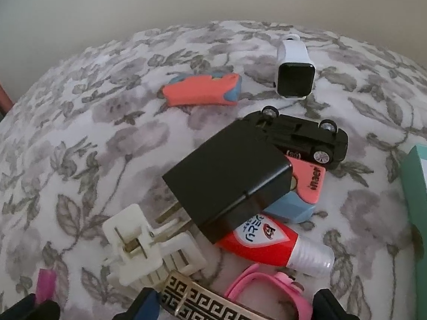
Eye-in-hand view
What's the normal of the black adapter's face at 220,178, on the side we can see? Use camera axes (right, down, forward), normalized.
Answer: x=-0.24, y=-0.54, z=-0.81
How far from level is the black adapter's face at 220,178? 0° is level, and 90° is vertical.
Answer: 7 degrees
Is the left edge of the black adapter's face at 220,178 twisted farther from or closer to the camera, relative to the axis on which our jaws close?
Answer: Farther
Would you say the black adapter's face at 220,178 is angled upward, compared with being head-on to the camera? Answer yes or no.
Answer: Yes
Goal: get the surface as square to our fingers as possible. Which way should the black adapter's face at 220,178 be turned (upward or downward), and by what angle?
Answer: Turn it down by 31 degrees
